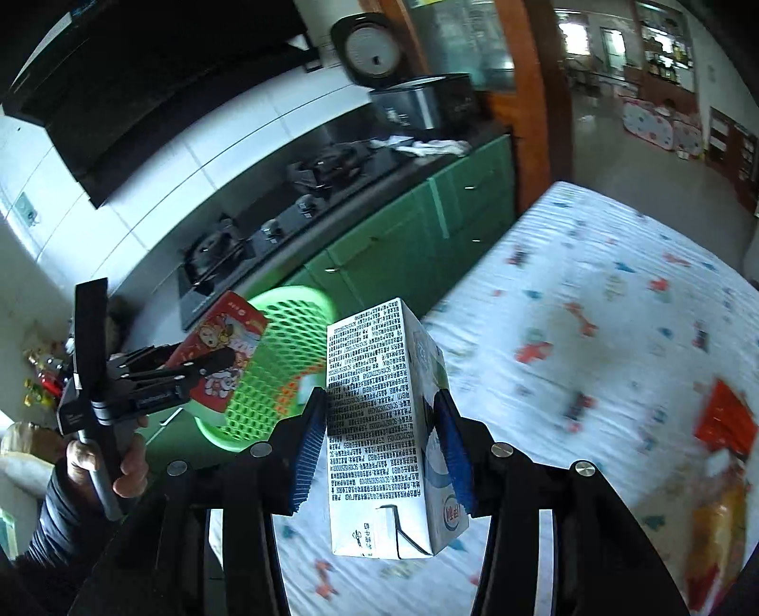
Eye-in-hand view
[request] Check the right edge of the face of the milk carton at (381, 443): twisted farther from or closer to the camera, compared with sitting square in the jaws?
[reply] Closer
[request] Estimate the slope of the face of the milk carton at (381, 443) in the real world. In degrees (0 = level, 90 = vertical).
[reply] 11 deg
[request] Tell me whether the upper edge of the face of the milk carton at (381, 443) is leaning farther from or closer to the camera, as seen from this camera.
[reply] Farther
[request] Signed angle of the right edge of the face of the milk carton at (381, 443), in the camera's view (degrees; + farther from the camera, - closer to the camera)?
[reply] -29
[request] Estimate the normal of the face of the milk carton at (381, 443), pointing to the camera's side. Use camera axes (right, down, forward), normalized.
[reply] (-0.49, -0.50, -0.72)
